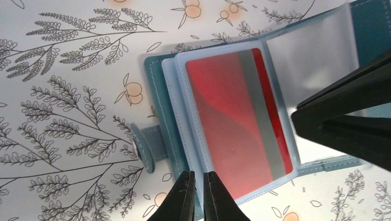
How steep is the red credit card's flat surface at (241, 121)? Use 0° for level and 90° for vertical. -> 5°
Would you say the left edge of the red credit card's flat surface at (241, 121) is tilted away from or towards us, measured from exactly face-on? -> towards
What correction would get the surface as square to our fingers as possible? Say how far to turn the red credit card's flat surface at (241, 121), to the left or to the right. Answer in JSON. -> {"turn": "left", "degrees": 22}
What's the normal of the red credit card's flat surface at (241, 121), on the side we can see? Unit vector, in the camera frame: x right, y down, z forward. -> (0.31, -0.07, -0.95)
